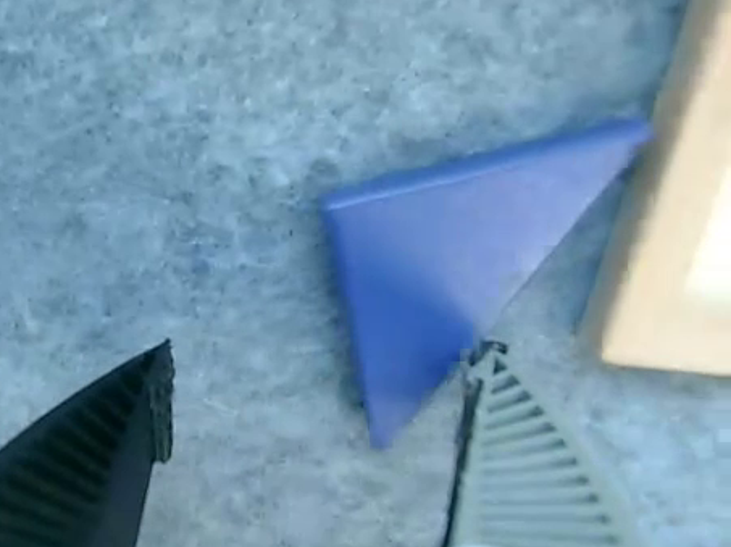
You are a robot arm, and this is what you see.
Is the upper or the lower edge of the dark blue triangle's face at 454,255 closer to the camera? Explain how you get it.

Normal (right, down, forward): [0.21, 0.43, -0.88]
Result: upper

